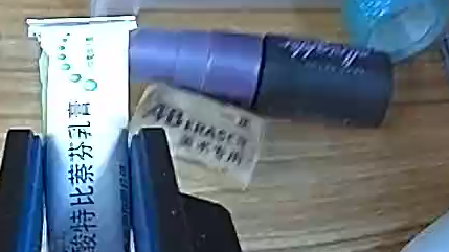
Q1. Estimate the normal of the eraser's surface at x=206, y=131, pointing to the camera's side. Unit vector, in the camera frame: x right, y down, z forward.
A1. [0.22, -0.52, -0.83]

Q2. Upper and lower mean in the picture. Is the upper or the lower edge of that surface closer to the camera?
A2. the lower edge

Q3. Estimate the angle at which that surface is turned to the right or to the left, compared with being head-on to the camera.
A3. 13° to the right

